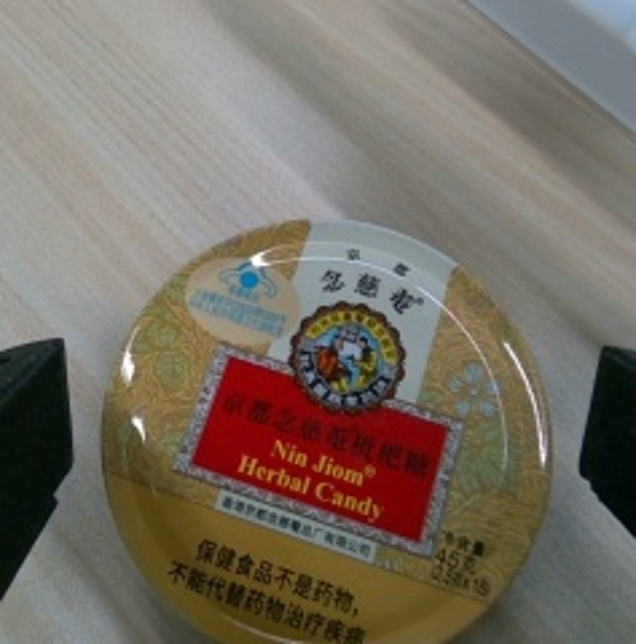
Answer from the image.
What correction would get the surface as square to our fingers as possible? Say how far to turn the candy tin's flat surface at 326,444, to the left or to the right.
turn it right by 1°
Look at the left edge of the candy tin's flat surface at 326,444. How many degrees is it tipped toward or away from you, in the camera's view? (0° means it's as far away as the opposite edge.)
toward by 5°
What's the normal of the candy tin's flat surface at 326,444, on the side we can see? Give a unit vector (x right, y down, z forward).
(0.07, -0.26, -0.96)
